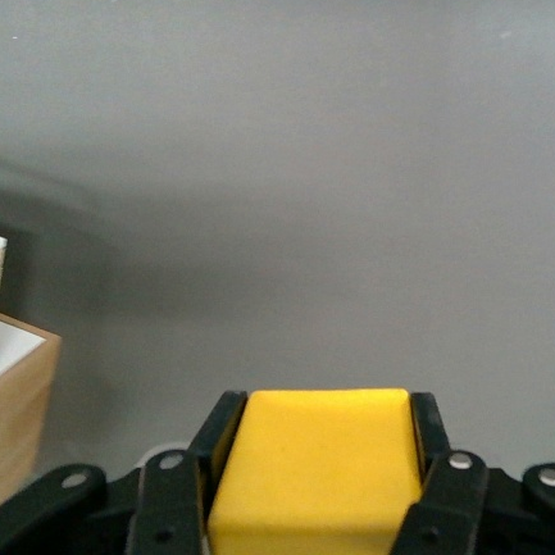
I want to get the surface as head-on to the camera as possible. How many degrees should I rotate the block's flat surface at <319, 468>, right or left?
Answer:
Turn it 4° right.
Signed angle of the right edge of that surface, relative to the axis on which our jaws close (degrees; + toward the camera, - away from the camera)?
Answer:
0
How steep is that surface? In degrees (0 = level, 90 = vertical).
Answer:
89°.
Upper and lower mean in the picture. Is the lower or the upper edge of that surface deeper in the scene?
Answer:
The upper edge.
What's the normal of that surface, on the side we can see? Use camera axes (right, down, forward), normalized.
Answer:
(-0.07, -0.91, -0.42)
